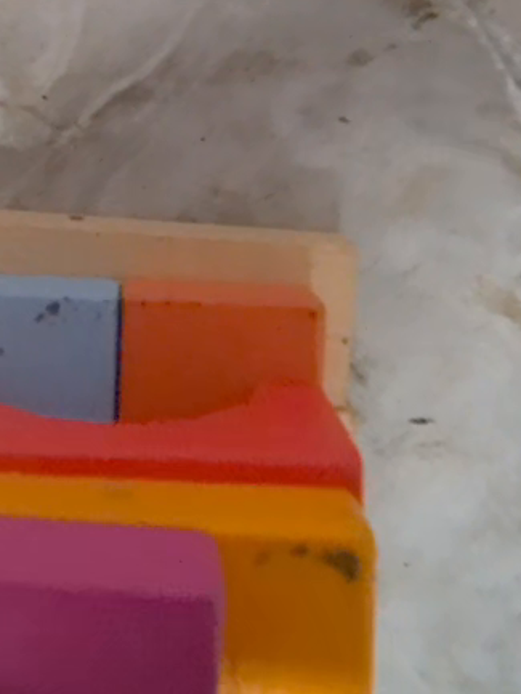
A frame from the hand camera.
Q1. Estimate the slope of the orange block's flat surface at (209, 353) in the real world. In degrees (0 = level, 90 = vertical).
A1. 5°

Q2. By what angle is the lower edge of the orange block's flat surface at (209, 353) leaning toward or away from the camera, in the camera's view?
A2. 9° away

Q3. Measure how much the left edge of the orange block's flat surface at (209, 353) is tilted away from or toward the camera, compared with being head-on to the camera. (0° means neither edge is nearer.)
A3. 2° toward

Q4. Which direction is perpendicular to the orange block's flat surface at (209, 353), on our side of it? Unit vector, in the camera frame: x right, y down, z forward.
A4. [0.08, 0.15, -0.99]

